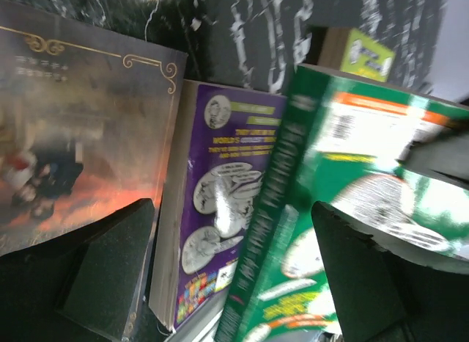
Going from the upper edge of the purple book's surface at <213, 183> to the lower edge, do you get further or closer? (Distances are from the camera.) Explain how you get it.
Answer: Normal (right, down, forward): x=0.69, y=0.36, z=-0.63
Result: further
